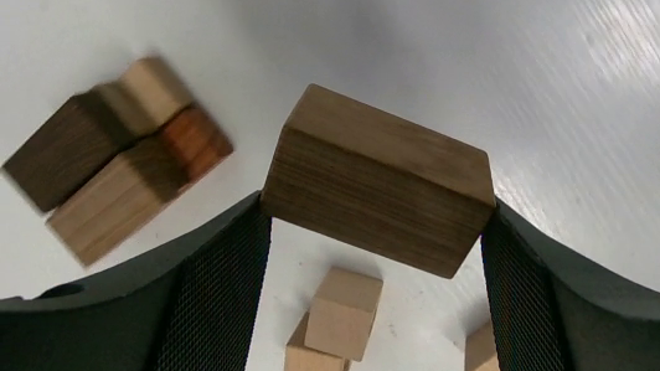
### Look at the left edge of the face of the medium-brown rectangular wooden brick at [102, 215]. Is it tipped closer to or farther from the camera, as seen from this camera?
farther from the camera

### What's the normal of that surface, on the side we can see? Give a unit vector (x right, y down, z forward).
(-0.27, 0.34, -0.90)

